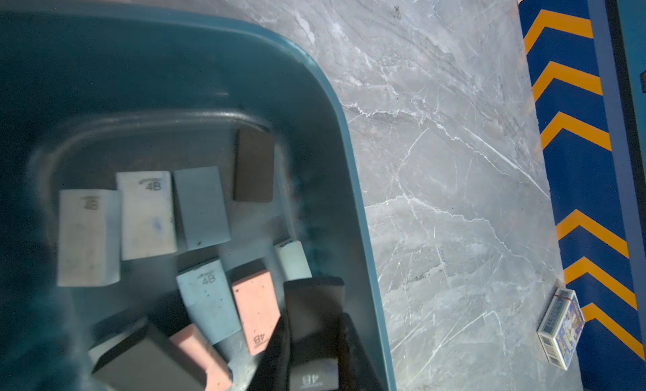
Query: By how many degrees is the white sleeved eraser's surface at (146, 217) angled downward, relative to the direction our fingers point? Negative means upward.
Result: -29
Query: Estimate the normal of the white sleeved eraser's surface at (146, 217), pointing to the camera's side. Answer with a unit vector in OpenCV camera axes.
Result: (0.47, -0.04, -0.88)
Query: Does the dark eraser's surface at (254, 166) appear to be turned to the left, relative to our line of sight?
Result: no
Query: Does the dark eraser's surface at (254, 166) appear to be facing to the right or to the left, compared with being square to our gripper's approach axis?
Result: to the right
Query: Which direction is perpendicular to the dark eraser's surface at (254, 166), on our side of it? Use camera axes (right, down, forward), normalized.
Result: (0.44, -0.06, -0.90)
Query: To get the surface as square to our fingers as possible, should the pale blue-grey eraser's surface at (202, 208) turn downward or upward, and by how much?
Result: turn it 29 degrees downward
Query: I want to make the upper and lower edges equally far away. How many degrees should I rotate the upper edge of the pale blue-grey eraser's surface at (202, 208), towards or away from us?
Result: 0 degrees
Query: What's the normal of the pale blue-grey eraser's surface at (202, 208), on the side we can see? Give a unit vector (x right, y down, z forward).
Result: (0.45, -0.05, -0.89)
